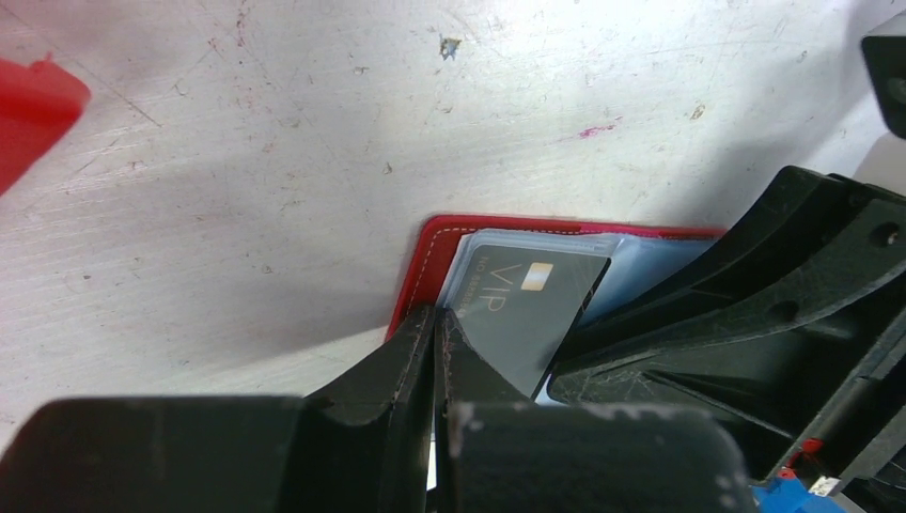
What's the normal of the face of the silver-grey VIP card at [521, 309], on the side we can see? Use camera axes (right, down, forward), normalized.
x=0.38, y=0.50, z=-0.78
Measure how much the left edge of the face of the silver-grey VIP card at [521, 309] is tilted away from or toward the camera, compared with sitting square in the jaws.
23 deg toward
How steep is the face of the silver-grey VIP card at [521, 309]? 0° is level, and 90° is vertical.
8 deg
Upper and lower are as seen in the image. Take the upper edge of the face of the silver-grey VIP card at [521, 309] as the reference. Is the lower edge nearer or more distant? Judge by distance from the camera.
More distant
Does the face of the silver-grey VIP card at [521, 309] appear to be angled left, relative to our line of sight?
No
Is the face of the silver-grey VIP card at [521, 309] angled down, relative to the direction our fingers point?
No
